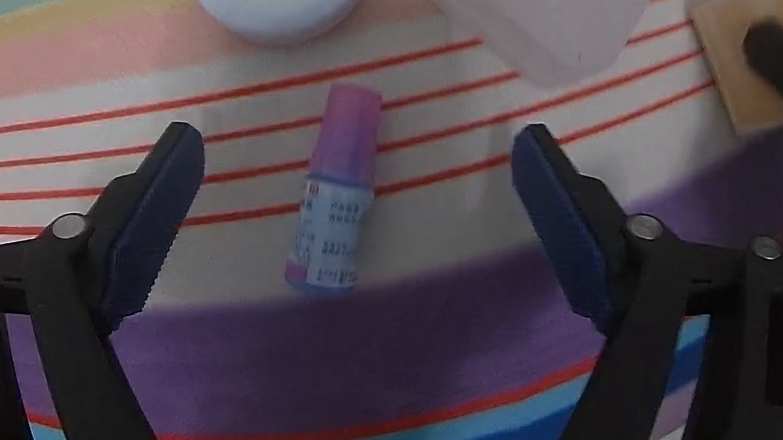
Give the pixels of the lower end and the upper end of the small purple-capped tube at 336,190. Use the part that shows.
318,296 and 355,84

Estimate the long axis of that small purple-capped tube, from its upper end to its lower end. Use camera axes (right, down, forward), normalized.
[-0.16, 0.98, 0.11]

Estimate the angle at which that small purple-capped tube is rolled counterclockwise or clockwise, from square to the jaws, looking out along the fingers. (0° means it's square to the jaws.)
11° CW

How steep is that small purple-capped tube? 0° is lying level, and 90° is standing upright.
2°

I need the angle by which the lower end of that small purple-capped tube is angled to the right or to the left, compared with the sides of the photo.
10° left

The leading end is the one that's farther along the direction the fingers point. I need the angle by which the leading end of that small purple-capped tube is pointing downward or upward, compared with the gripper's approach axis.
56° up

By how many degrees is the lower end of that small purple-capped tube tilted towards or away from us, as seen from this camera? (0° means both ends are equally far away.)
4° away

